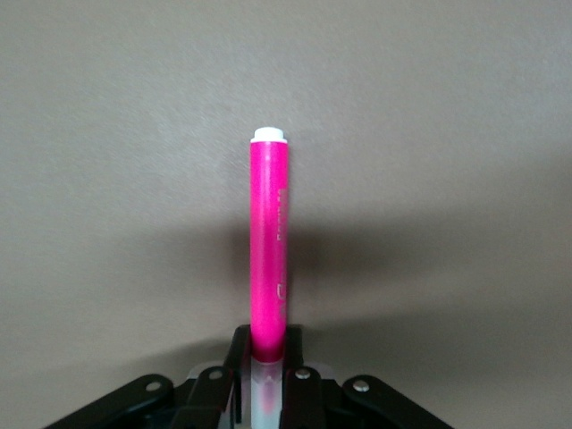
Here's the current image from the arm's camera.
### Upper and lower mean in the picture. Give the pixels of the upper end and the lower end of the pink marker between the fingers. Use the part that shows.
(269,127) and (268,362)

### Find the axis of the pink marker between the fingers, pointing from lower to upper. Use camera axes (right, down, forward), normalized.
(0.01, -0.99, -0.16)

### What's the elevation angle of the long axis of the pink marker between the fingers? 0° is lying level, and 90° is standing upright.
3°

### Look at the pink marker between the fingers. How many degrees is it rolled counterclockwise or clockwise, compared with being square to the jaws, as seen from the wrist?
Clockwise by 2°

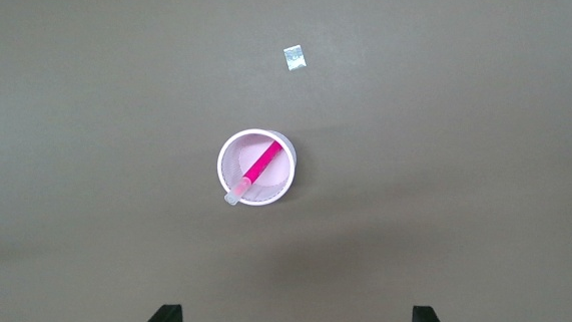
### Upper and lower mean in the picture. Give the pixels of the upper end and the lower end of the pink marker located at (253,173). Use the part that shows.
(278,144) and (228,202)

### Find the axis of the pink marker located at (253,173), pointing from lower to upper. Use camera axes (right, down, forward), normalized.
(0.46, -0.58, 0.67)

